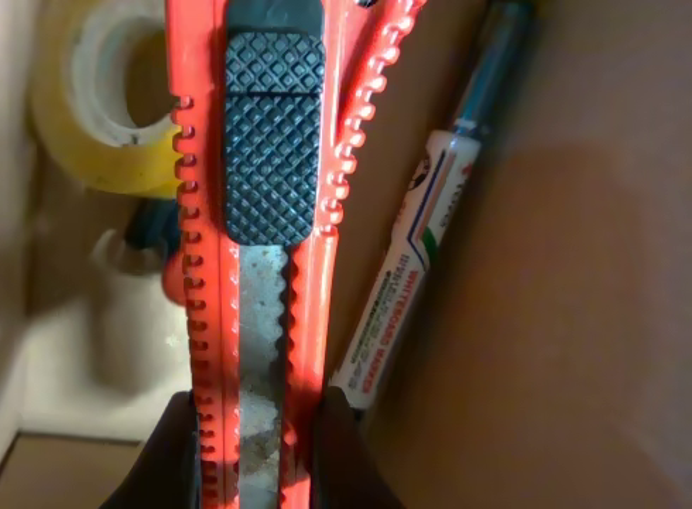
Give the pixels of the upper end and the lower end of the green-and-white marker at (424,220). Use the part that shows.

(519,1) and (344,403)

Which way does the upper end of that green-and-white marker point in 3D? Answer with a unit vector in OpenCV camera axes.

[0.35, -0.91, -0.22]

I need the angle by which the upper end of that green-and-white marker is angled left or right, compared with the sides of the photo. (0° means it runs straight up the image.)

Right by 24 degrees.

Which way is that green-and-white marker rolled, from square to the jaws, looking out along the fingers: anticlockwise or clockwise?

Clockwise.

